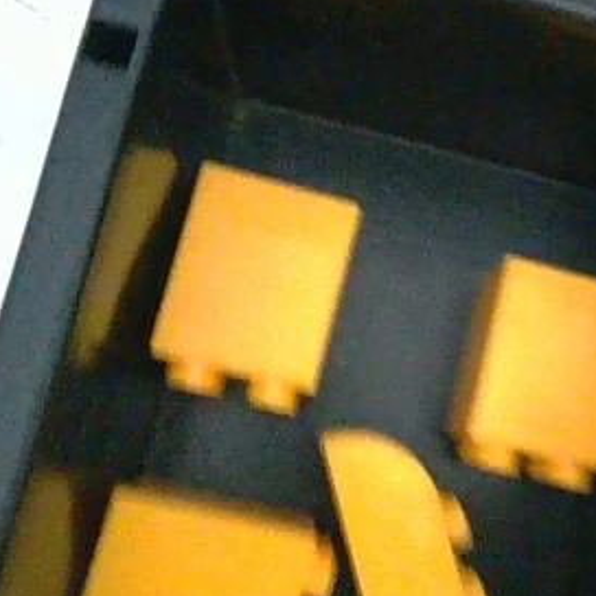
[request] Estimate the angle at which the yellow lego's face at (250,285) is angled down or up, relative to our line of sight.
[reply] 9 degrees up
